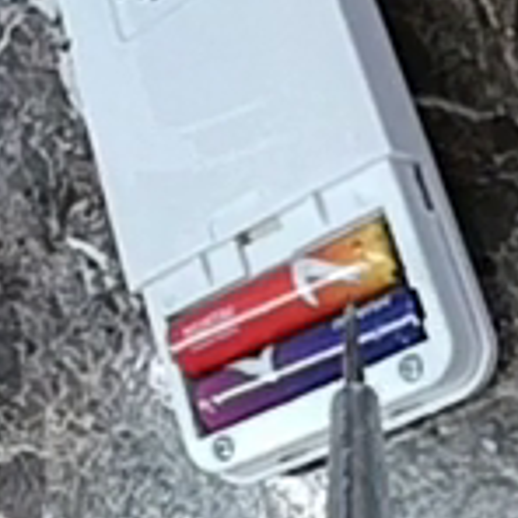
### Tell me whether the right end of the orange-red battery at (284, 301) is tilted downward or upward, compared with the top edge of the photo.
upward

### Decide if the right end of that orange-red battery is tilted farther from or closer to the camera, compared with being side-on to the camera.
closer to the camera

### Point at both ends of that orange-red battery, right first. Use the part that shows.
(395, 247) and (173, 355)

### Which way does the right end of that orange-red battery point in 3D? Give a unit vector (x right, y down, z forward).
[0.78, -0.40, -0.47]

